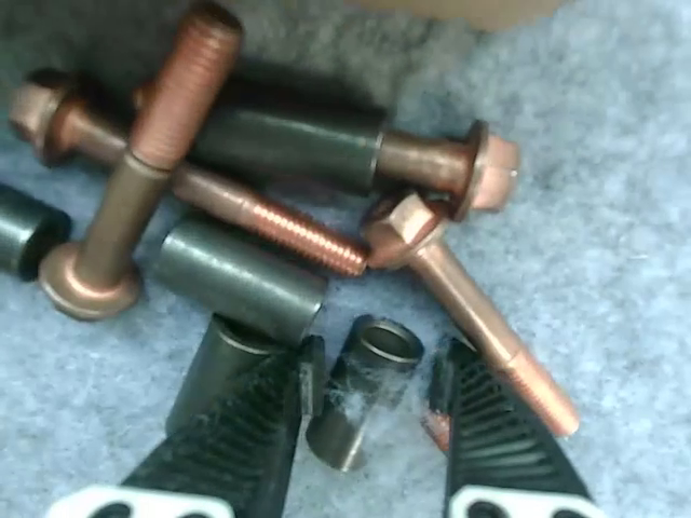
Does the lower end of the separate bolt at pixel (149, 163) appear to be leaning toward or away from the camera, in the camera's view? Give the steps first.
Ends: lower (75, 317); upper (223, 8)
Axis, upper to lower (right, down, forward): (-0.55, 0.68, 0.48)
Result: Away from the camera.

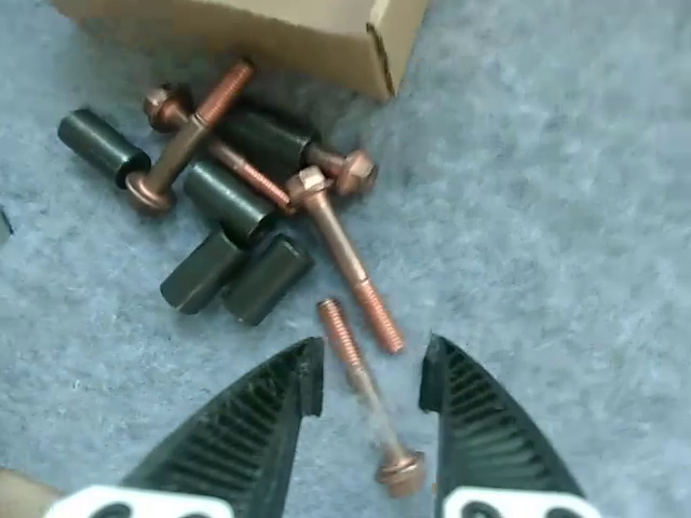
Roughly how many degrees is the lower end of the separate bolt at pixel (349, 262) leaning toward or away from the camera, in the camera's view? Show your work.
Ends: lower (399, 351); upper (299, 172)
Axis, upper to lower (right, down, forward): (0.49, 0.87, -0.02)
Result: 1 degree toward the camera.

